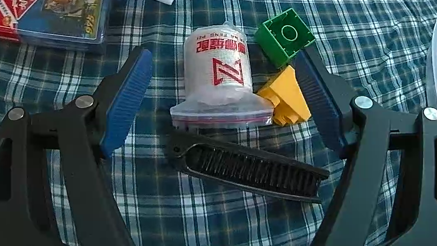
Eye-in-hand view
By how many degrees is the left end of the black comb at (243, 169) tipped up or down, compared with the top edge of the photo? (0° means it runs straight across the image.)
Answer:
Up by 15 degrees.
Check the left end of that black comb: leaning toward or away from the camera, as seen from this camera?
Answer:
Toward.
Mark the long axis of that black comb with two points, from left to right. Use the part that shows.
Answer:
(163, 141) and (326, 185)
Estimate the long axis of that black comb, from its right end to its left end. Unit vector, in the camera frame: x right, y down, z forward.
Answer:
(-0.92, -0.36, -0.15)
